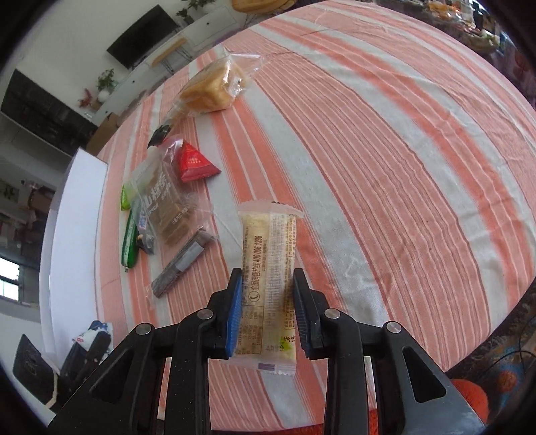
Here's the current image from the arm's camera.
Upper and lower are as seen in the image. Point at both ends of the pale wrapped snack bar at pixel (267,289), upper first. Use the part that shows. (269,201) and (265,375)
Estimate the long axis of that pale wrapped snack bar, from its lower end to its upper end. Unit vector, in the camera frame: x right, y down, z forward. x=0.02, y=-0.94, z=0.35
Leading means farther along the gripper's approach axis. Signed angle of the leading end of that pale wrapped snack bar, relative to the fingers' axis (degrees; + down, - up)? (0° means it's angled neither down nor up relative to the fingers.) -56
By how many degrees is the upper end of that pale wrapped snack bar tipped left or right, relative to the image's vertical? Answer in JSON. {"direction": "right", "degrees": 1}
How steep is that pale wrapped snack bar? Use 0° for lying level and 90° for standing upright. 1 degree
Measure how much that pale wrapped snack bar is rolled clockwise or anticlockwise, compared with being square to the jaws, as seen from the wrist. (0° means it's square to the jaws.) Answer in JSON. {"direction": "clockwise", "degrees": 1}
